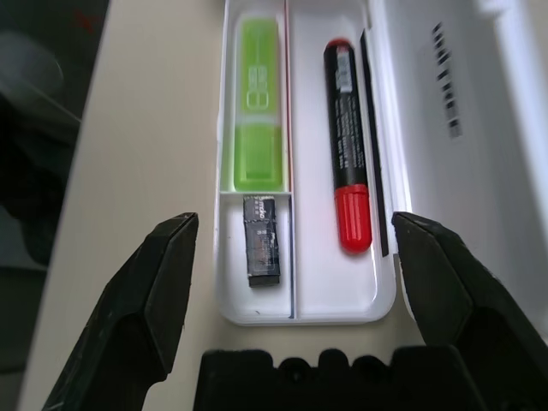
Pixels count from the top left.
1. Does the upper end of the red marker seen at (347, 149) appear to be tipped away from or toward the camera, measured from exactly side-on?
away
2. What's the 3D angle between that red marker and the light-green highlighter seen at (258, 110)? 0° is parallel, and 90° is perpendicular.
2°
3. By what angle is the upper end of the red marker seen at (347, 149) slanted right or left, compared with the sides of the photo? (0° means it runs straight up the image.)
6° left
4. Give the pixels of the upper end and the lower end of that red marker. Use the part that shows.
(336, 39) and (357, 253)
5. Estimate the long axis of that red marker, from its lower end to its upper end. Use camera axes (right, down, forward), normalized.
(-0.03, -0.97, 0.26)
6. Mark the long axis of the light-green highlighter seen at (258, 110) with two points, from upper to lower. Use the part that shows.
(258, 18) and (258, 191)
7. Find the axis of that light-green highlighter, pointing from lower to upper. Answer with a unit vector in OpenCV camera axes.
(-0.01, -0.96, 0.28)
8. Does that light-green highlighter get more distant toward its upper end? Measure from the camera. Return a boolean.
true
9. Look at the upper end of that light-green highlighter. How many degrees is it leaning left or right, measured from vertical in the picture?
0°
